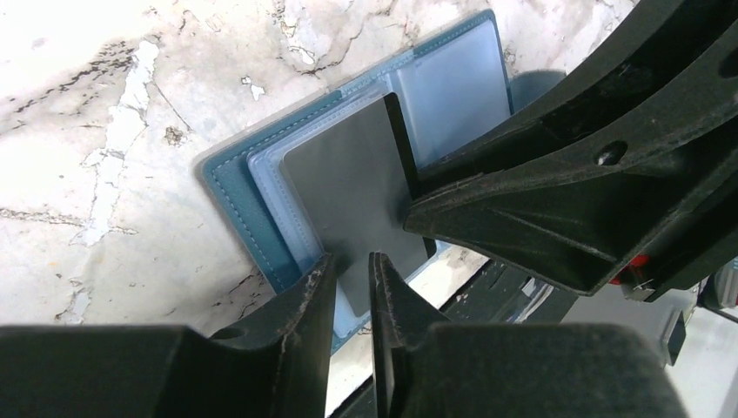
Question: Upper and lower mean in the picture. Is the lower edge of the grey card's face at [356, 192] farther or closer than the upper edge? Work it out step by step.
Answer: Normal (right, down, forward): [0.58, 0.20, -0.79]
Result: Farther.

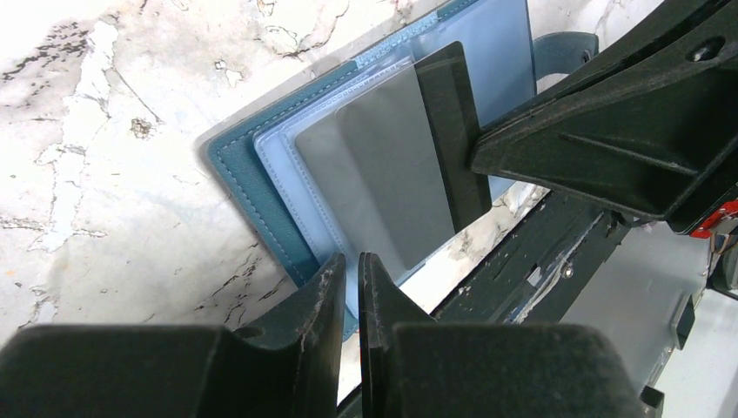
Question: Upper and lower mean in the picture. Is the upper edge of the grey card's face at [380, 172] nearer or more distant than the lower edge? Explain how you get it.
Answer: Normal (right, down, forward): [0.50, 0.33, -0.80]
Result: Nearer.

